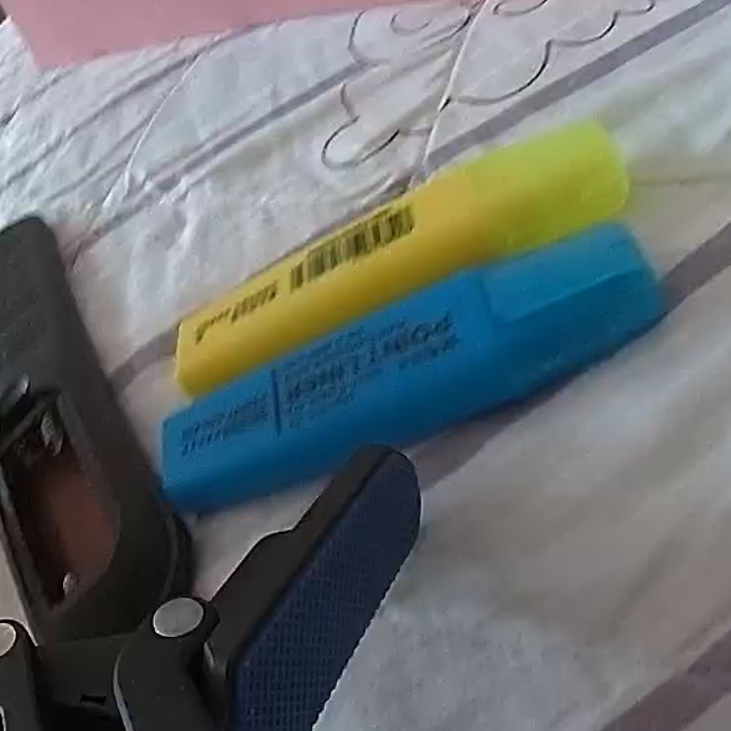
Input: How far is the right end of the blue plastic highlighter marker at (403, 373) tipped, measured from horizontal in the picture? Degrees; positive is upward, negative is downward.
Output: 22
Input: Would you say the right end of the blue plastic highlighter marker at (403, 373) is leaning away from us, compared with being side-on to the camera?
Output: No.
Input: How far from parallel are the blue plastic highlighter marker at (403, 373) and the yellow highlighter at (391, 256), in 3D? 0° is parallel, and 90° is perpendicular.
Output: 3 degrees.
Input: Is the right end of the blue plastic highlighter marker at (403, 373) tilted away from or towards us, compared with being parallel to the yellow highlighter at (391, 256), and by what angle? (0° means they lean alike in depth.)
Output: 0 degrees.
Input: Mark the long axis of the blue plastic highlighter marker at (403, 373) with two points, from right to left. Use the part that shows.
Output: (654, 270) and (158, 473)
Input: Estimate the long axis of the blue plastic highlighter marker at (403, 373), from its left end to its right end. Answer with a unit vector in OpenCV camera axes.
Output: (0.89, -0.36, -0.28)
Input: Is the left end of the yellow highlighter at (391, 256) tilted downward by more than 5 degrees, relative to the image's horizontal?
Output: Yes.
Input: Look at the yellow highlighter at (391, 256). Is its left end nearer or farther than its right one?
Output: Farther.
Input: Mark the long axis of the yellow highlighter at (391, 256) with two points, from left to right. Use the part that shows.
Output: (172, 368) and (618, 152)
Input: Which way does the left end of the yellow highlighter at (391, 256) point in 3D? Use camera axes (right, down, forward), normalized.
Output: (-0.87, 0.41, 0.28)
